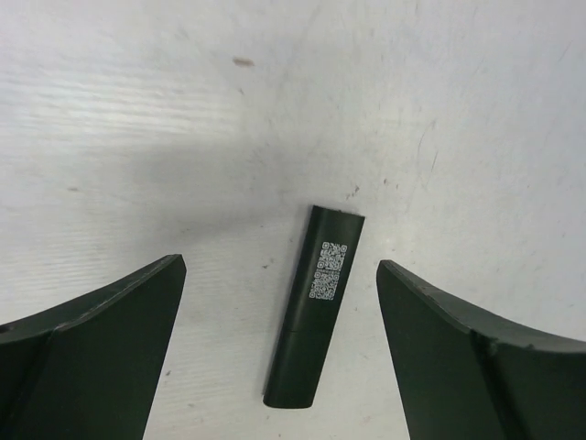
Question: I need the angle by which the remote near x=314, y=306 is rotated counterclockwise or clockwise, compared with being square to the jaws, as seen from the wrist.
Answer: 17° clockwise

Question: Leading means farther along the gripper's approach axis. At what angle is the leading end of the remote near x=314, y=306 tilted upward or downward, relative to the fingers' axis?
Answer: 48° upward

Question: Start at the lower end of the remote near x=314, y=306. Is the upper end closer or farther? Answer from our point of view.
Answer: closer

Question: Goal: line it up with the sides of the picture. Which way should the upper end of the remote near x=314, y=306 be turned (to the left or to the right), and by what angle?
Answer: turn it 14° to the left

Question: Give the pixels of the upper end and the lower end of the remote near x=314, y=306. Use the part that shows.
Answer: x=338, y=210 and x=287, y=412

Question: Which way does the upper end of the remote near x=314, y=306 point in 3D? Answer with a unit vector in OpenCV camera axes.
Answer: (0.23, -0.96, -0.13)

